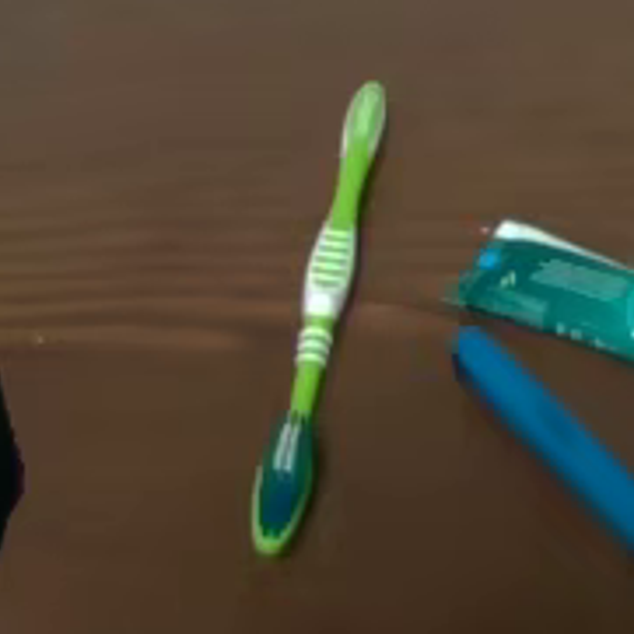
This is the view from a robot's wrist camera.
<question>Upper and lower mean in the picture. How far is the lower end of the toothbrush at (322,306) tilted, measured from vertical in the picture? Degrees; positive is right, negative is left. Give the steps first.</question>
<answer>Ends: lower (267,555); upper (372,82)
Result: -13</answer>
